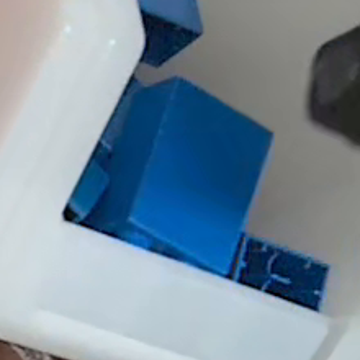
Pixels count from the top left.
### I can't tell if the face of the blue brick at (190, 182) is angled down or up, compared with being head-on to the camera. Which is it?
Up

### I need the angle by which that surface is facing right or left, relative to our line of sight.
43° right

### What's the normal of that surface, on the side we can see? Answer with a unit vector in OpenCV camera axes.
(0.66, -0.21, -0.72)

